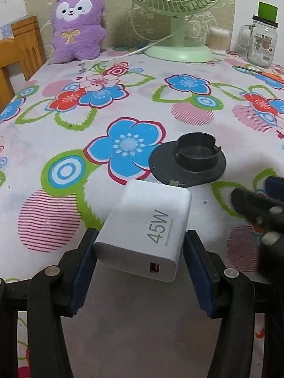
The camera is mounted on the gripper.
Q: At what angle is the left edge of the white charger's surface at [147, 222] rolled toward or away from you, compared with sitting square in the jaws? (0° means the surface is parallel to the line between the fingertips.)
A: 0°
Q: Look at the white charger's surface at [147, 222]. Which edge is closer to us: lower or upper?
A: Lower
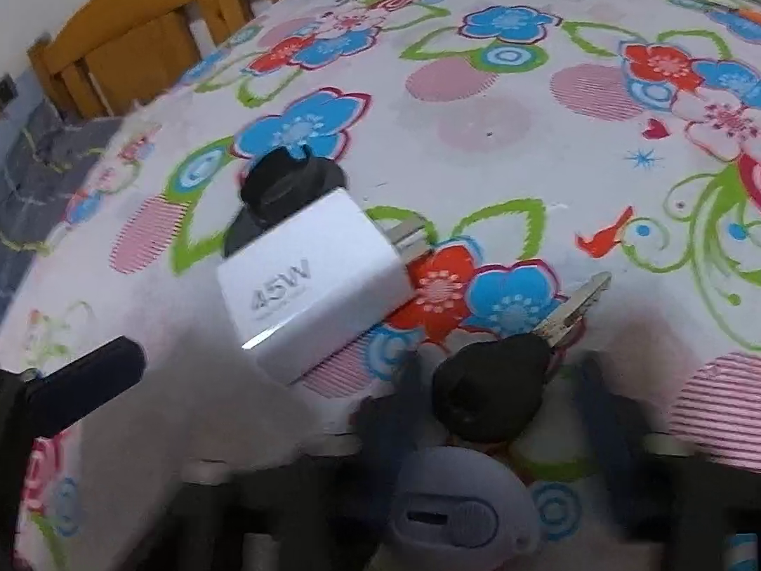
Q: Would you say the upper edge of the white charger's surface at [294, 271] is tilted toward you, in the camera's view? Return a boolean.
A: False
